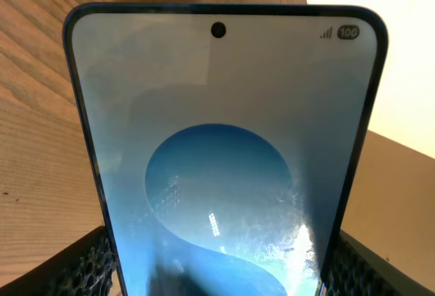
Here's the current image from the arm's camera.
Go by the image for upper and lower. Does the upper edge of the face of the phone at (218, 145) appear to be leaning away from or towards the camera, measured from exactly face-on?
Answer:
Towards the camera
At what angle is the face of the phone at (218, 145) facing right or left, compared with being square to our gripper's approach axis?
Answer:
2 degrees left
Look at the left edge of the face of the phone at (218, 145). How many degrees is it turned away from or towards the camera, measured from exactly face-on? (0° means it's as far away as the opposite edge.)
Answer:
4 degrees away from the camera
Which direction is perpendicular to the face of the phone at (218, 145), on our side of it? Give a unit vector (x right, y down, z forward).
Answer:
[-0.06, 0.39, -0.92]
